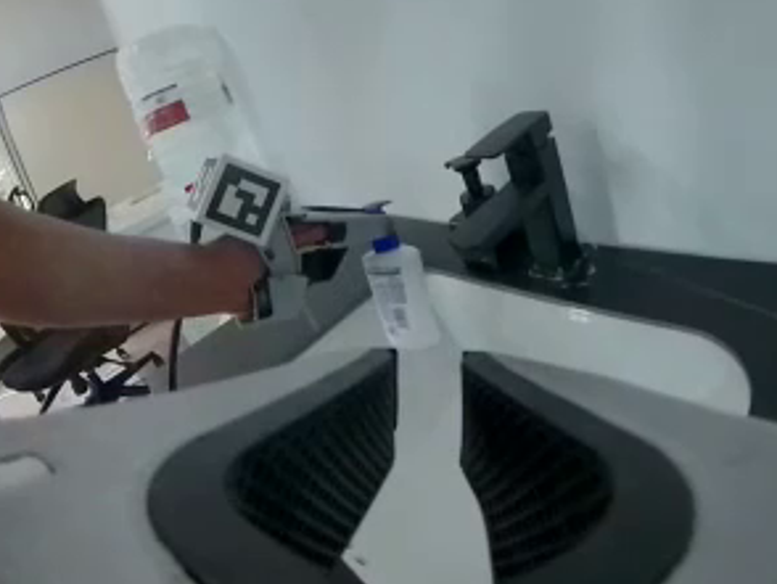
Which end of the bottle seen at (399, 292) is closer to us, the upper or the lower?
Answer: upper
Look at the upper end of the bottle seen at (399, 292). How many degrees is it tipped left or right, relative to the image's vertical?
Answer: 17° left
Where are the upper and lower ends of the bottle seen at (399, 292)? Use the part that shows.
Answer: (382, 236) and (418, 350)
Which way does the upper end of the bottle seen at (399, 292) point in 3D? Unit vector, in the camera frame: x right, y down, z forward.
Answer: (-0.29, -0.88, -0.37)
